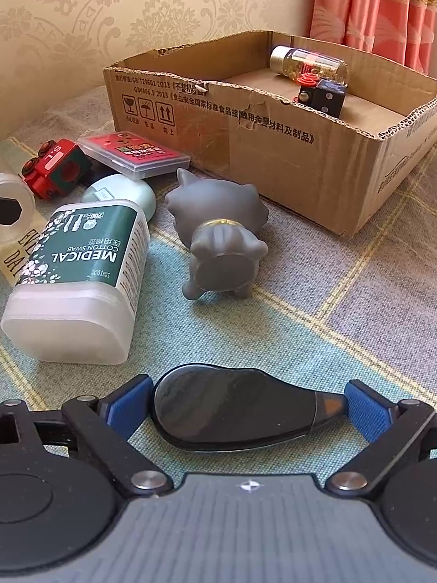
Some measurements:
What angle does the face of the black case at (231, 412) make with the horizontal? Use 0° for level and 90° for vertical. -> 7°
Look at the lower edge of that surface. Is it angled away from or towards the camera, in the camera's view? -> towards the camera
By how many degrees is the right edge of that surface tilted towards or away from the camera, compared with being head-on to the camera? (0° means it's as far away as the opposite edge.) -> 4° away from the camera
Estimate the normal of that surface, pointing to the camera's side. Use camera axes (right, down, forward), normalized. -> [0.04, -0.52, -0.85]
